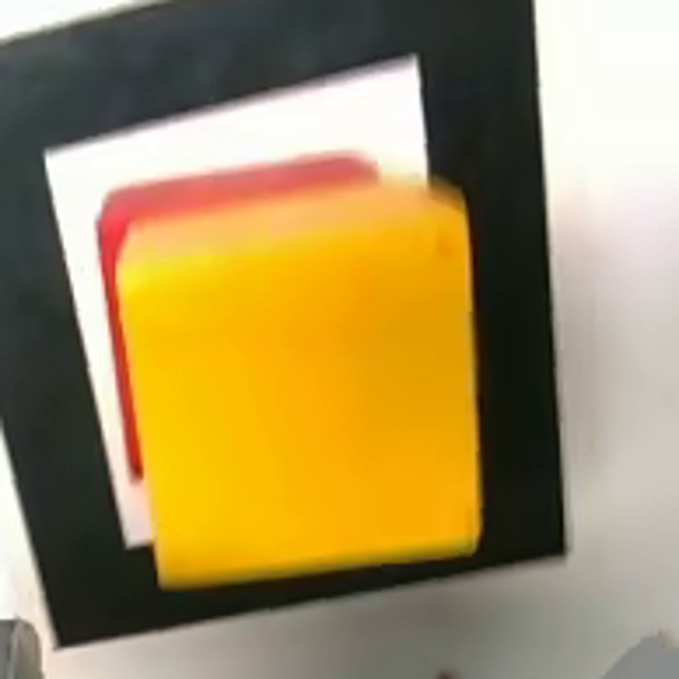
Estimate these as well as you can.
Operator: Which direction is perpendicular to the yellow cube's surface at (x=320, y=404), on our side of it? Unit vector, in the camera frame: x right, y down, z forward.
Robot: (0.11, 0.21, -0.97)
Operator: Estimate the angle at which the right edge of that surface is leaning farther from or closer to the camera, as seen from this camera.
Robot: 6° farther
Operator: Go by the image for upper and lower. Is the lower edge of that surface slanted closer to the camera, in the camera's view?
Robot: no
